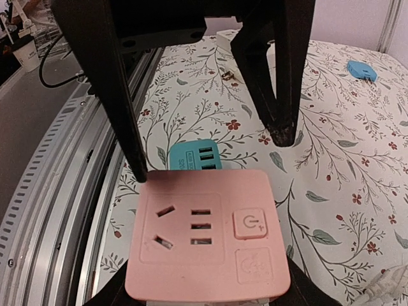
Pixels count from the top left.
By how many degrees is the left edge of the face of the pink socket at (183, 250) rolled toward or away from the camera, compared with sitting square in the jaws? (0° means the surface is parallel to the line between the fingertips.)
0°.
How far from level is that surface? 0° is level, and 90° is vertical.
5°.
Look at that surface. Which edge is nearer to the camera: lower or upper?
The lower edge.
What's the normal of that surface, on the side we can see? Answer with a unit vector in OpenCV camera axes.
x=-0.01, y=-0.70, z=-0.71
